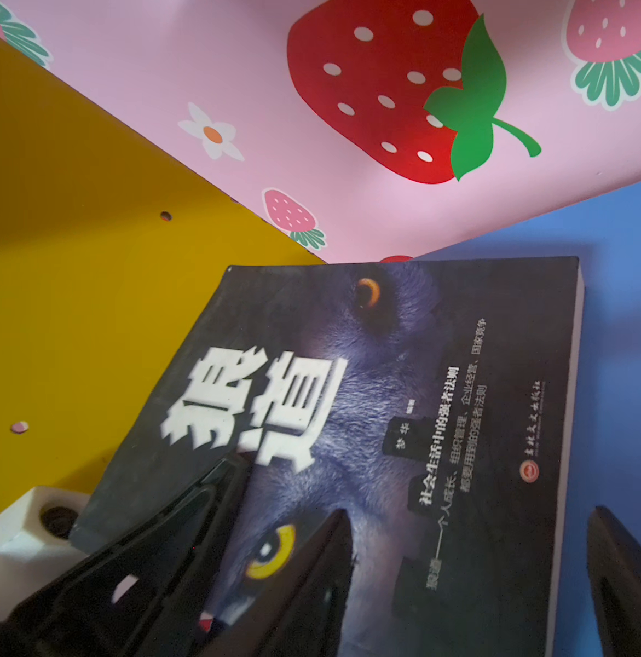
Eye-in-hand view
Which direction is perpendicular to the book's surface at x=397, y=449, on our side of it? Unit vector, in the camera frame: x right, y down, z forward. [-0.62, -0.42, -0.66]
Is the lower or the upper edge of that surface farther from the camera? The upper edge
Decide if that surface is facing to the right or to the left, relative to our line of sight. To the left
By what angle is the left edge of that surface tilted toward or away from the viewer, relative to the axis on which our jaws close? Away from the viewer by 20 degrees
